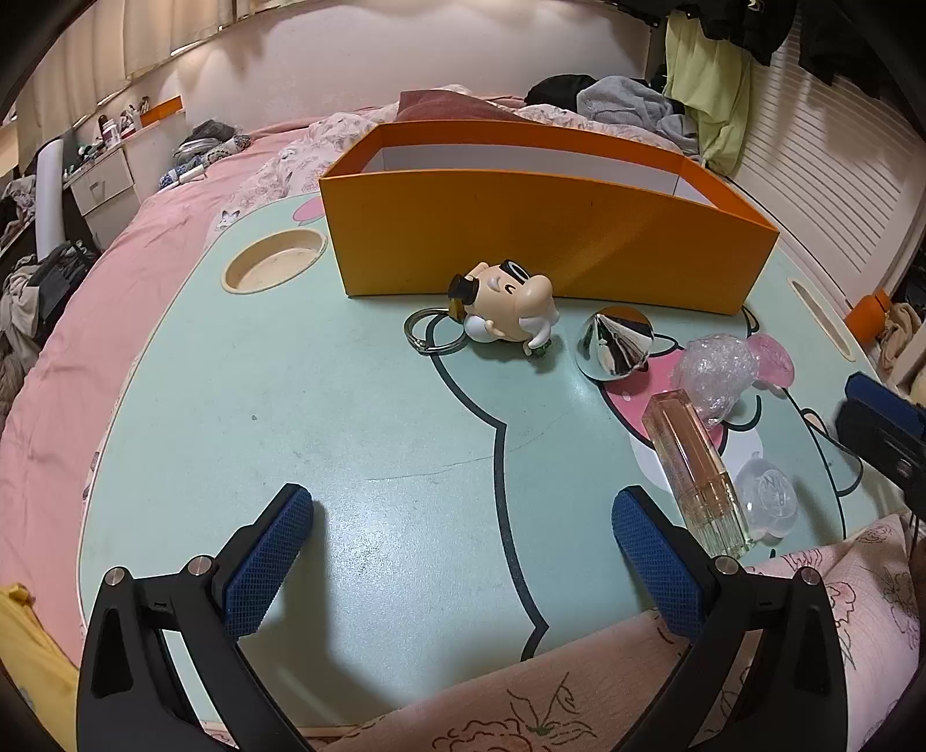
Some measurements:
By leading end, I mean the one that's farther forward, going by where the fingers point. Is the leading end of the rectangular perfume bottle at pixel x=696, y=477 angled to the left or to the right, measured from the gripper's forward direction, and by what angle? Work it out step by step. Ends: upper x=657, y=392; lower x=728, y=564
Axis, lower to upper (right, down, forward): [-0.15, -0.76, 0.63]
Fingers: [-0.02, -0.23, 0.97]
Result: Left by 10 deg
